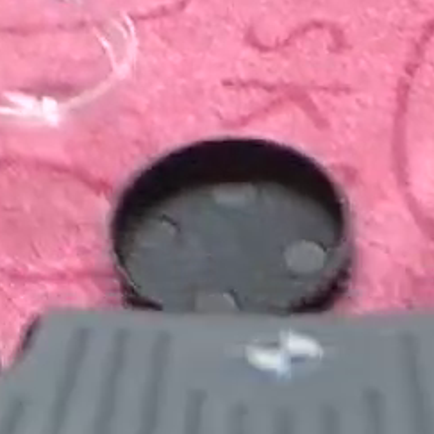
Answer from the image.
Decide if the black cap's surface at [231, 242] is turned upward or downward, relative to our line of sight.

Upward

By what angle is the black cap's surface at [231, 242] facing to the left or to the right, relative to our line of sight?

To the left by 6 degrees

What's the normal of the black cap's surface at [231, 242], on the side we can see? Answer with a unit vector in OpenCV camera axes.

x=-0.08, y=-0.63, z=-0.77

